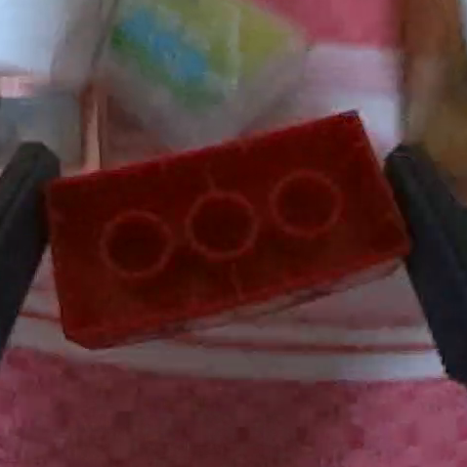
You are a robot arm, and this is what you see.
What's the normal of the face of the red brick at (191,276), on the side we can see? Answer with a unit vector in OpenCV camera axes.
(0.02, -0.24, -0.97)
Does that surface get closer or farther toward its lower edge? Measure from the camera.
closer
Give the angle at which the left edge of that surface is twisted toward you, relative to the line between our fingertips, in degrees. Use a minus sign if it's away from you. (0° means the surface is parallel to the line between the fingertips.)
-1
